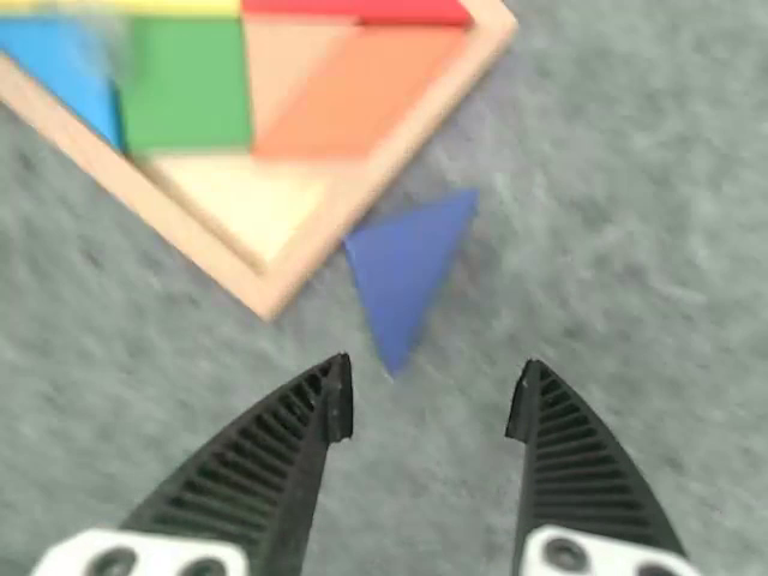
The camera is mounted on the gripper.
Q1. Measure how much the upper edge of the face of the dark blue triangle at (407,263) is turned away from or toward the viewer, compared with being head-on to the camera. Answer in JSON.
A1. {"direction": "toward", "degrees": 4}

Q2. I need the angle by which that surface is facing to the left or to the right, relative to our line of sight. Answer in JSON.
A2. {"direction": "right", "degrees": 12}

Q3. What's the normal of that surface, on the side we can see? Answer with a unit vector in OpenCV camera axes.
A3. x=0.16, y=0.11, z=-0.98

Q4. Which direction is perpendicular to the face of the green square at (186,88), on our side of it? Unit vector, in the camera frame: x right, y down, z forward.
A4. x=0.17, y=0.12, z=-0.98

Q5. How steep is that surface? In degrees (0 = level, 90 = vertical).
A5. 3°.

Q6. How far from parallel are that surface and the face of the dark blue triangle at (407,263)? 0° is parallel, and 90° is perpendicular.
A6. 1°.

